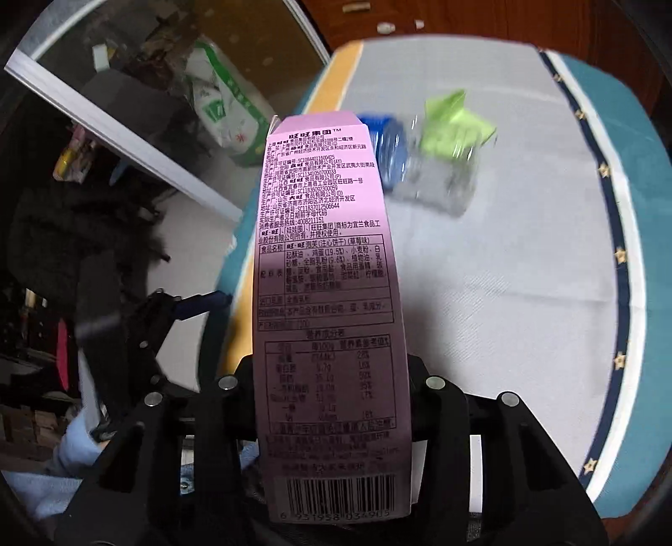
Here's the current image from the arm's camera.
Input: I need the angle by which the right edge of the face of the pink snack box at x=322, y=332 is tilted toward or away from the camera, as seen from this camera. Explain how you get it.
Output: Normal (right, down, forward): (-0.04, -0.35, -0.94)
Result: 5° toward the camera
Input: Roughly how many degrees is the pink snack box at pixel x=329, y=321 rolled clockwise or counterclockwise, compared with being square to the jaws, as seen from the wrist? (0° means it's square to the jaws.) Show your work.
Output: Ends: upper x=320, y=112; lower x=340, y=525
Axis, lower to upper (right, down, forward): (-0.06, -0.93, 0.35)
Fingers: (-0.01, -0.26, 0.97)
Result: 4° counterclockwise
